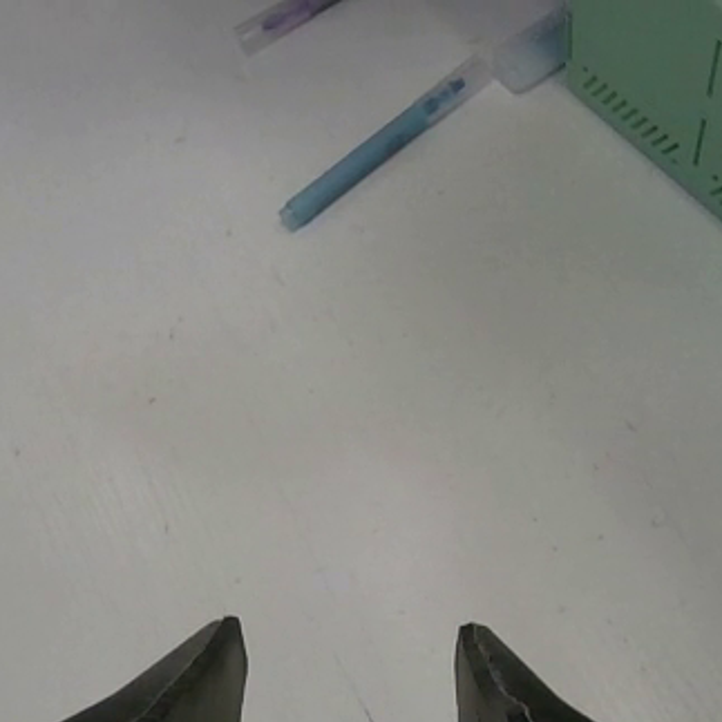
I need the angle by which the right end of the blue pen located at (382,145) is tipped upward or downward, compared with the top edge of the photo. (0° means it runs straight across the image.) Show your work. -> Ends: right (487,64); left (283,222)
Result: Up by 38°
